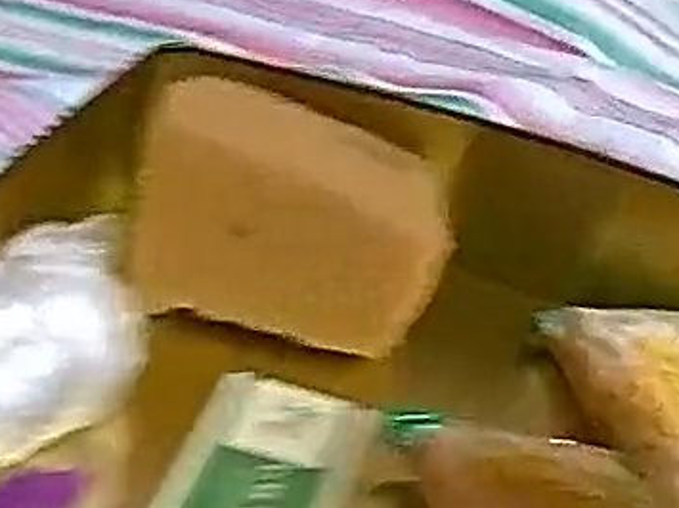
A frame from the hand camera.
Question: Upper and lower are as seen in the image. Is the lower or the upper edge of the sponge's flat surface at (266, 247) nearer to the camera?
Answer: upper

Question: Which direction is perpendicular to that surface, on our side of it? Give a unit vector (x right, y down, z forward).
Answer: [-0.02, 0.37, -0.93]

